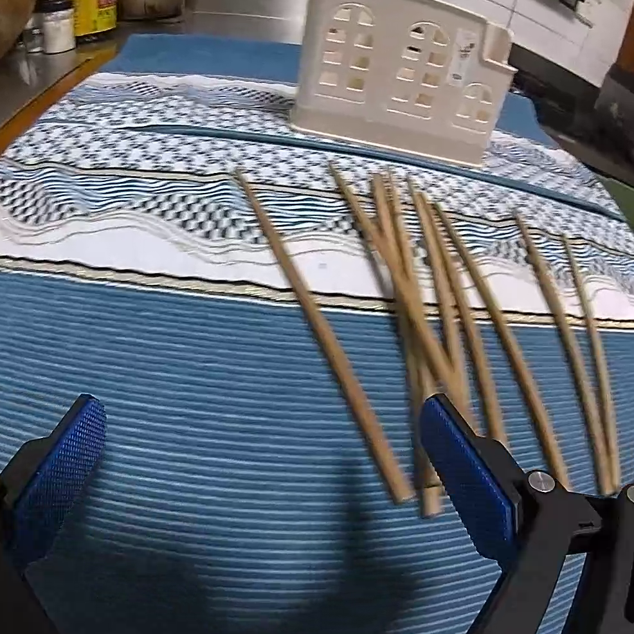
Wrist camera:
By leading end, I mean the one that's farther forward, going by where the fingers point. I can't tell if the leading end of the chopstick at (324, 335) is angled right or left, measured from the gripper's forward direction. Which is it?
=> left
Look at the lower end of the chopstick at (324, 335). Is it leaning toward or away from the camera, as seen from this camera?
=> toward
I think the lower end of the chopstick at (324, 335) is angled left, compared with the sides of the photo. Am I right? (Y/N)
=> N
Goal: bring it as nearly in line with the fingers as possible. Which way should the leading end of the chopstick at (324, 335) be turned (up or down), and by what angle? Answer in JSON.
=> {"turn": "down", "degrees": 35}
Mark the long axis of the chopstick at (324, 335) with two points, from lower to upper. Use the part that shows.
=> (406, 501) and (237, 170)
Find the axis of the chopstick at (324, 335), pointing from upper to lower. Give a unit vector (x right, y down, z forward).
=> x=0.40, y=0.77, z=-0.50
